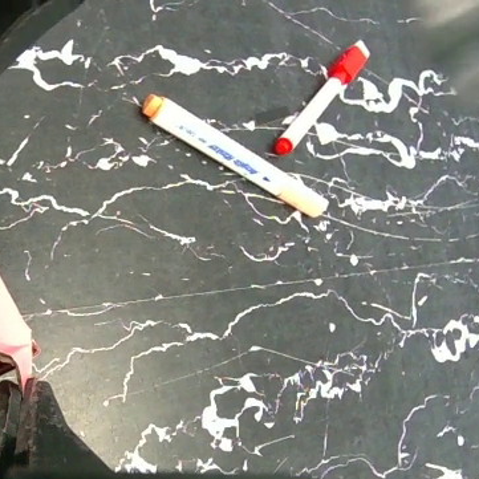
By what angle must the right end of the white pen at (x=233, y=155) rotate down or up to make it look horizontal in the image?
turn it 32 degrees up

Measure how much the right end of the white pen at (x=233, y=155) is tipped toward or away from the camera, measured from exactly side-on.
29 degrees away

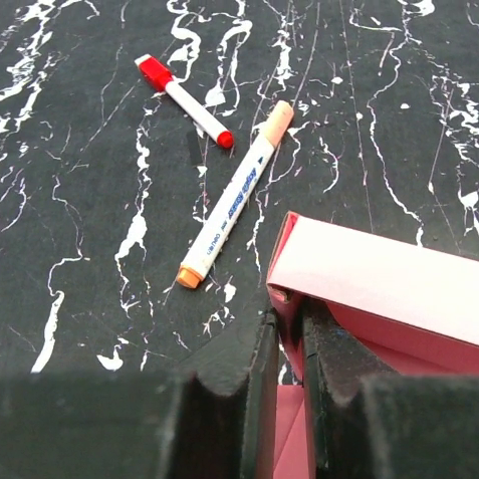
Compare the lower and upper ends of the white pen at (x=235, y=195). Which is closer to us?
lower

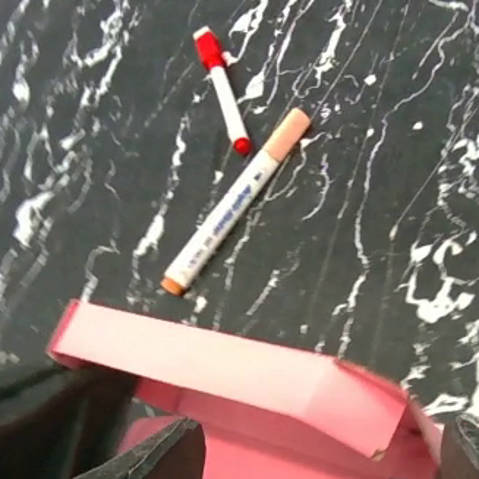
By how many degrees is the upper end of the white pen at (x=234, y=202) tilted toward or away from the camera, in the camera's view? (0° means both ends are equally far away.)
7 degrees away

